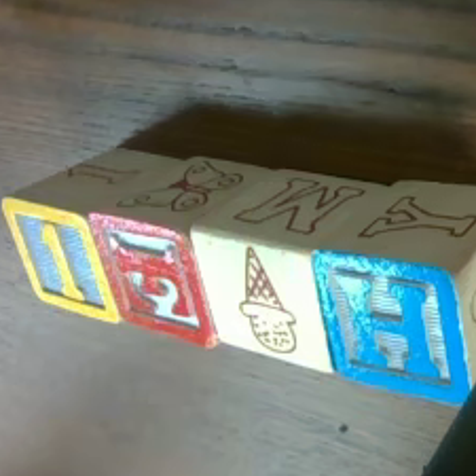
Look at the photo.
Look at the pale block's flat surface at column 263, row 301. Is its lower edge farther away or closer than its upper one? Farther away.
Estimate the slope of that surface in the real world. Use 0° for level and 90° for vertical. 0 deg.
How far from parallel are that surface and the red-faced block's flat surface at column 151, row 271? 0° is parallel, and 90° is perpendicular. 0 deg.
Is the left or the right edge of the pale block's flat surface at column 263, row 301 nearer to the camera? The right edge.
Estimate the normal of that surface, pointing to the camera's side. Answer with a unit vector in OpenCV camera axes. x=-0.66, y=0.46, z=-0.59
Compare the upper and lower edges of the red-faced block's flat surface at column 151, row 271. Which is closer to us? The upper edge.
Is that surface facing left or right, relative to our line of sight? Left.
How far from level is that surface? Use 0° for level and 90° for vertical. 0 deg.
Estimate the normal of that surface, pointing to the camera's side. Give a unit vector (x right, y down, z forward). x=-0.66, y=0.47, z=-0.59
